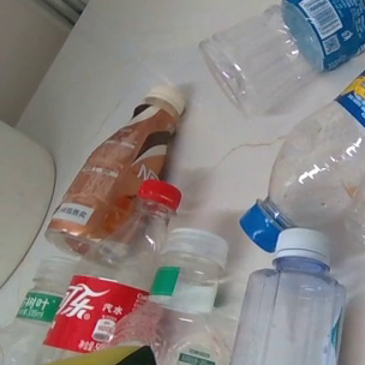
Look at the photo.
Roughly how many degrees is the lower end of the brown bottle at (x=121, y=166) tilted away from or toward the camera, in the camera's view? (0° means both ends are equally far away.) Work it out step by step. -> Ends: lower (x=61, y=249); upper (x=177, y=89)
Axis, upper to lower (right, down, forward): [-0.41, 0.74, -0.53]
Result: Toward by 31°
